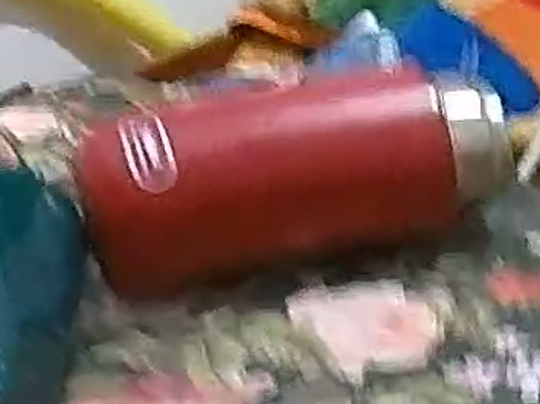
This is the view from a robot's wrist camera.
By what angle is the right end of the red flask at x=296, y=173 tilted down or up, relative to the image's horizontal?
Up by 10°
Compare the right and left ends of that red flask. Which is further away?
Right
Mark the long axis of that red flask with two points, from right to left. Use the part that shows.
x=512, y=146 and x=84, y=222
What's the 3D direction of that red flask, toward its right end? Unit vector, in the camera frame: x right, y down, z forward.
[0.97, -0.21, 0.11]
